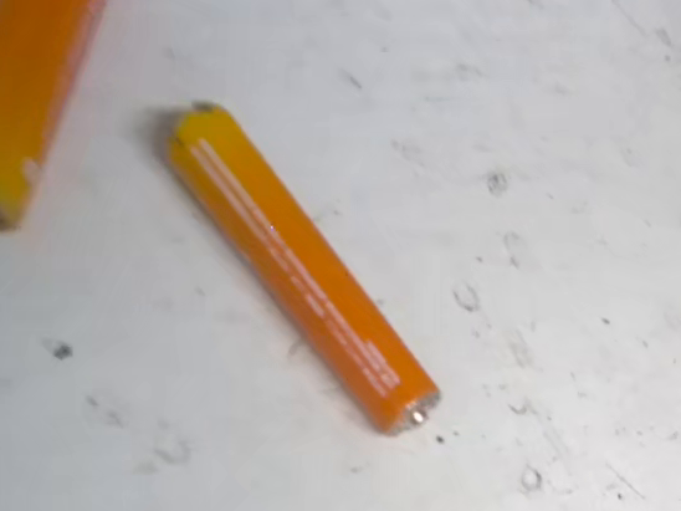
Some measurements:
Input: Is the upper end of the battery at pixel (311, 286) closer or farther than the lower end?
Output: Farther
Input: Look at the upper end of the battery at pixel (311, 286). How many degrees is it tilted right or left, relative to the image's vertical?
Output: 37 degrees left
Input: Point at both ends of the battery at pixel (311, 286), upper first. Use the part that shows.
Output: (182, 115) and (417, 425)
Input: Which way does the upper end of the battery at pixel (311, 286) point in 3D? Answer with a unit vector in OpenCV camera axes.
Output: x=-0.58, y=-0.75, z=0.33
